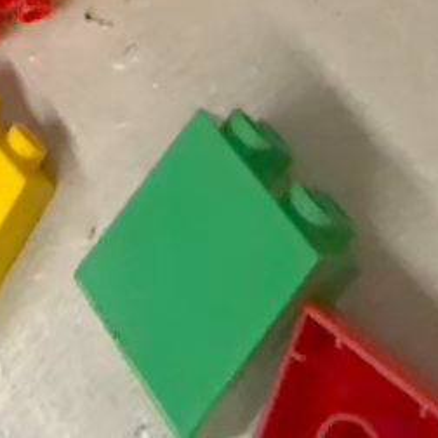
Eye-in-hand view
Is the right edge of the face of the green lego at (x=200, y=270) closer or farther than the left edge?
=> closer
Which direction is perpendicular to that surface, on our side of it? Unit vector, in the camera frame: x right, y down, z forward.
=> [-0.32, -0.05, -0.95]
